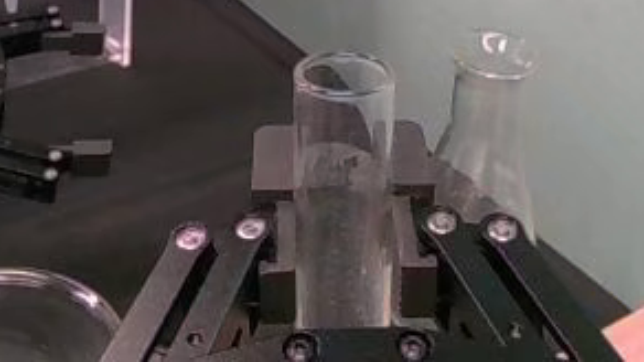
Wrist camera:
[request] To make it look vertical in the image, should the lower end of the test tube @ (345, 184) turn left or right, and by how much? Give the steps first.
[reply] Ends: lower (349, 328); upper (341, 54)
Result: Turn it 2° left
